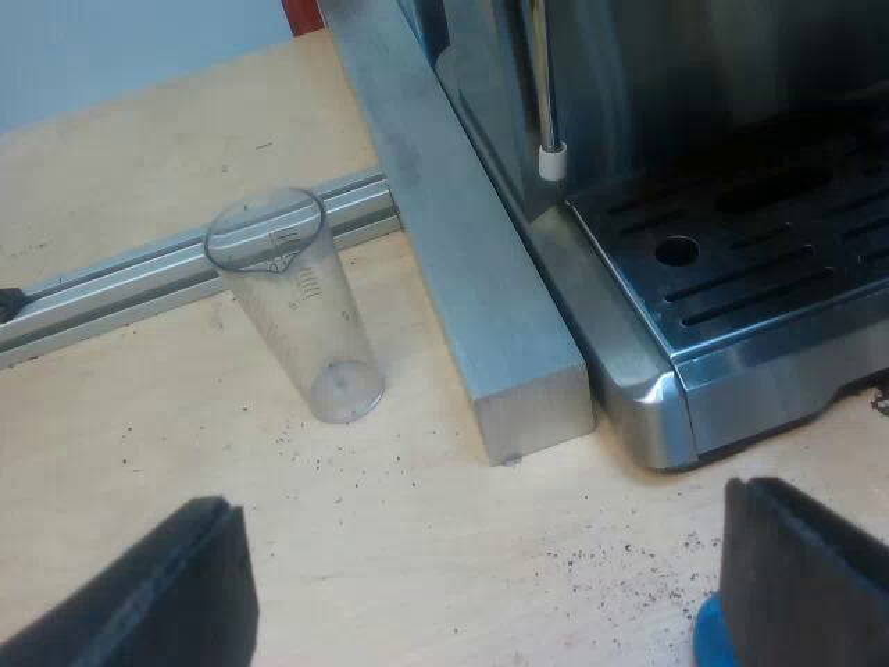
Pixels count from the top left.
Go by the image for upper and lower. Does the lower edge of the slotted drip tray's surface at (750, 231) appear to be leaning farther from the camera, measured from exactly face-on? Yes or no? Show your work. Normal (right, down, forward): (-0.21, -0.66, -0.73)
Result: no
